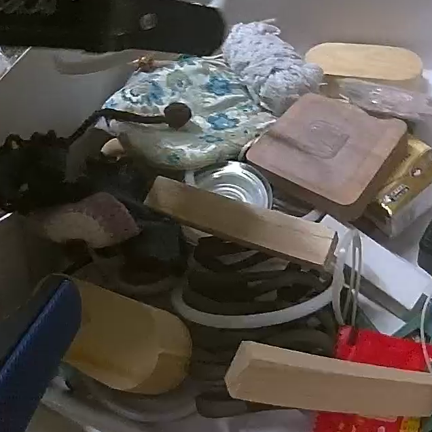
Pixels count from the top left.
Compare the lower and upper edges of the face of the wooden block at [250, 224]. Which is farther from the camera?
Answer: The upper edge
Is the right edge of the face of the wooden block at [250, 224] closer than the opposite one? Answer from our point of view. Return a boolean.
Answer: True
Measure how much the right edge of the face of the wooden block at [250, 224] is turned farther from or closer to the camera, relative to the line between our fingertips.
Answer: 16 deg closer to the camera
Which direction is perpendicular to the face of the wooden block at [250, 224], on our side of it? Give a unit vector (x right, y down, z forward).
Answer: [-0.35, -0.40, -0.84]
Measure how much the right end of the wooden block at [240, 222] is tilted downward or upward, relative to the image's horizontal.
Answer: 20 deg downward
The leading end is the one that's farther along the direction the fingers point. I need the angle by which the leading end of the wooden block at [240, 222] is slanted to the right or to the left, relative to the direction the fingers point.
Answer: 61 deg to the left
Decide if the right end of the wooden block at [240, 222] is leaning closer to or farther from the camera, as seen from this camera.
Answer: Closer to the camera
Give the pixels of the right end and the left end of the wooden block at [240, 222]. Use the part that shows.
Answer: [332, 254] and [149, 188]
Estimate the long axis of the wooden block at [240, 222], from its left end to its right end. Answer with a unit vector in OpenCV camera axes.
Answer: [0.82, 0.30, -0.49]
